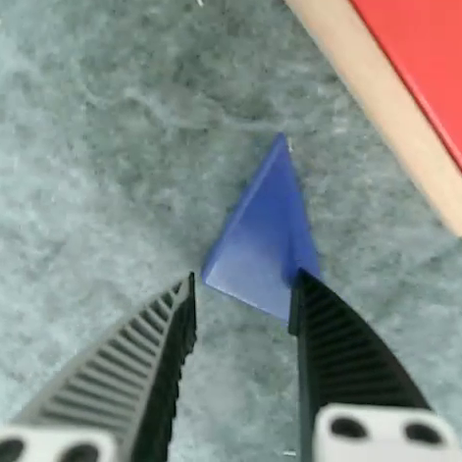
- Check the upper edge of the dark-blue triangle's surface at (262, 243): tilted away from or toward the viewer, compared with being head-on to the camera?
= toward
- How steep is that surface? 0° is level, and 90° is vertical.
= 5 degrees
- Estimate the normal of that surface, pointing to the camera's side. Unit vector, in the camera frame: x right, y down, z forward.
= x=0.06, y=0.37, z=-0.93
